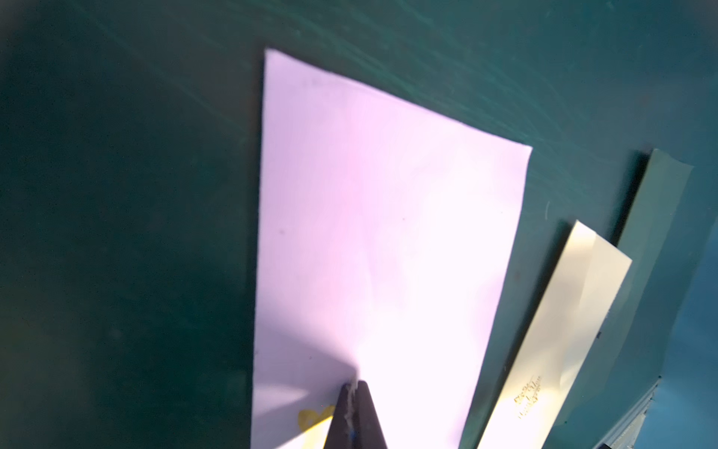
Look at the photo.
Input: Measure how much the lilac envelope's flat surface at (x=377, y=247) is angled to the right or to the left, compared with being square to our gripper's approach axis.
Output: right by 28 degrees
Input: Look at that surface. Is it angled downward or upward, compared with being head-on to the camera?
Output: down
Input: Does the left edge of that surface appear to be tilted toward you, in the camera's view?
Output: yes
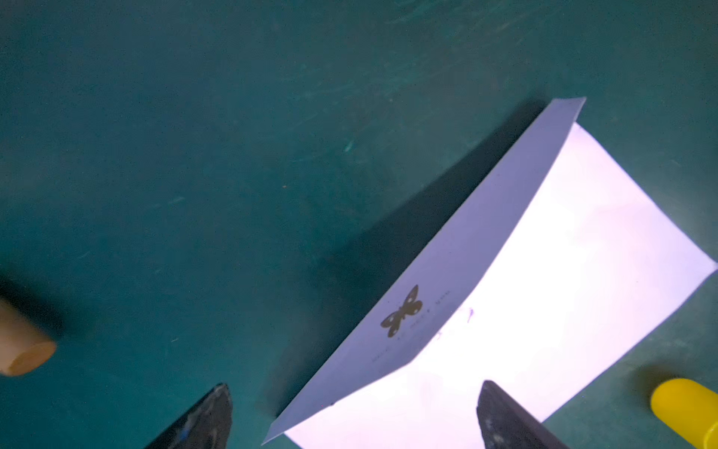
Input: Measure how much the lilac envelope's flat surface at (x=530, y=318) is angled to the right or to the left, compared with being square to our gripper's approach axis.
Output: left by 6 degrees
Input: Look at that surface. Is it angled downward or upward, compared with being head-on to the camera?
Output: down
